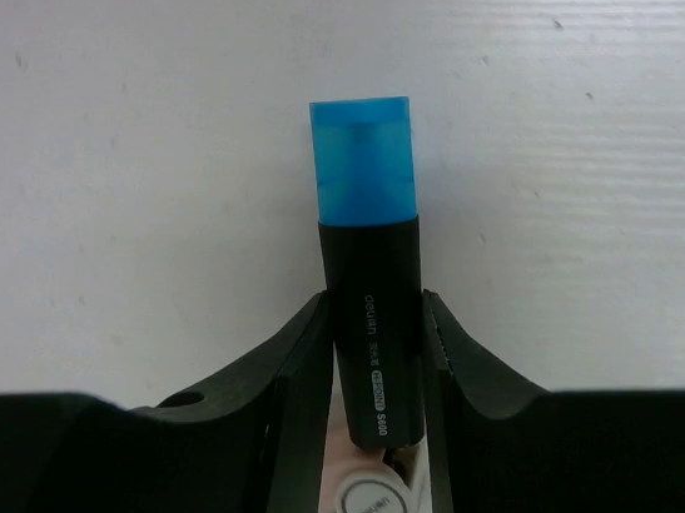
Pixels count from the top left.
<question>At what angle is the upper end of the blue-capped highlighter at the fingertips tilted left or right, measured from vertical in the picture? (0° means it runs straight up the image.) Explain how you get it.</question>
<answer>Ends: upper (x=360, y=100); lower (x=385, y=449)
Result: left by 4°</answer>
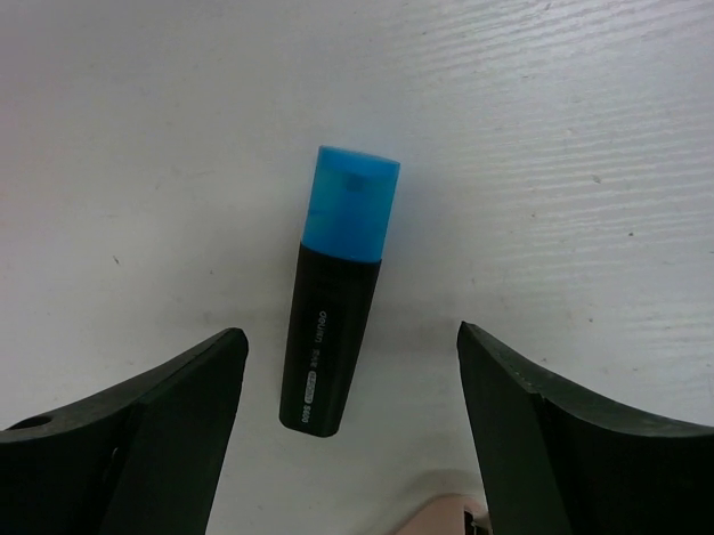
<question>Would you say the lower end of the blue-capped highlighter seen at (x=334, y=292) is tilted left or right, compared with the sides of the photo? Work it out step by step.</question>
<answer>Ends: lower (x=309, y=434); upper (x=359, y=152)
Result: left</answer>
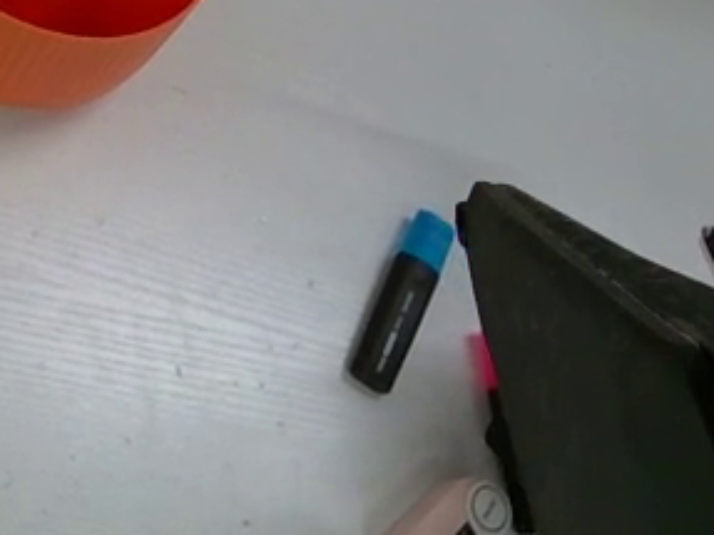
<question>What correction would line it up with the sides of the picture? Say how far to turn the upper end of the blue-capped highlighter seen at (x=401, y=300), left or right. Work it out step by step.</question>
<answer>Ends: upper (x=438, y=215); lower (x=363, y=386)
Result: turn it left by 24°</answer>
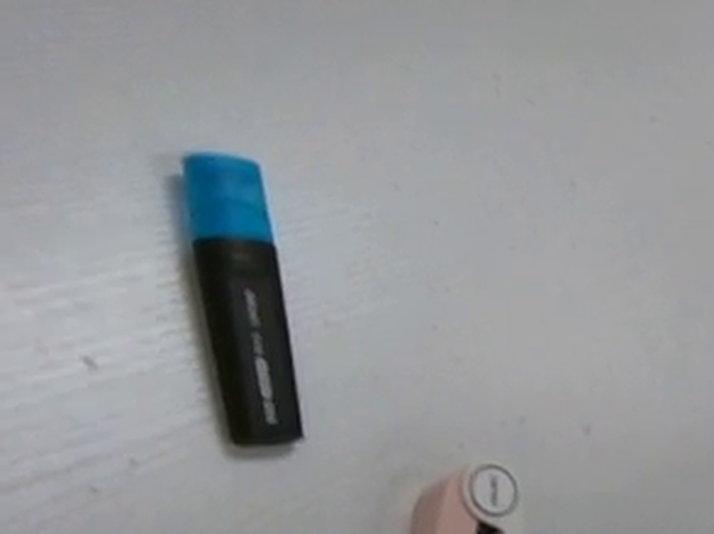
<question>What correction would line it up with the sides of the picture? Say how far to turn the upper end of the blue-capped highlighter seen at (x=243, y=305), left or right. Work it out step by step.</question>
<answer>Ends: upper (x=217, y=154); lower (x=268, y=445)
Result: turn it right by 10°</answer>
